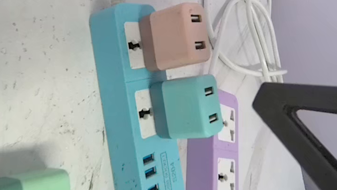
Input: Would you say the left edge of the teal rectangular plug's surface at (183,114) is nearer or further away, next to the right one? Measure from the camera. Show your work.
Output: Normal (right, down, forward): [-0.59, 0.14, -0.79]
Result: further away
